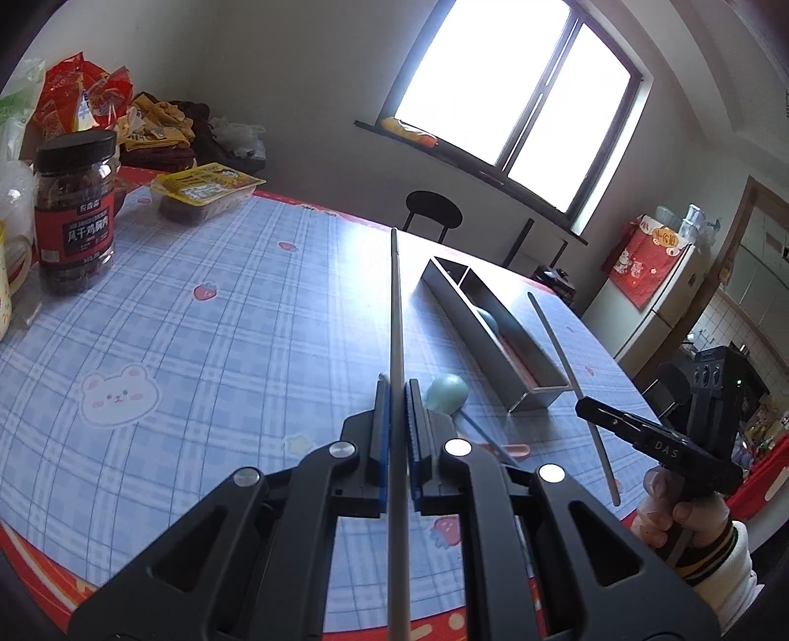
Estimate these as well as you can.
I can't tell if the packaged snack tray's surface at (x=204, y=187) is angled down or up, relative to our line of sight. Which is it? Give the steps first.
Normal (right, down, forward): (0.43, -0.75, -0.50)
Result: Up

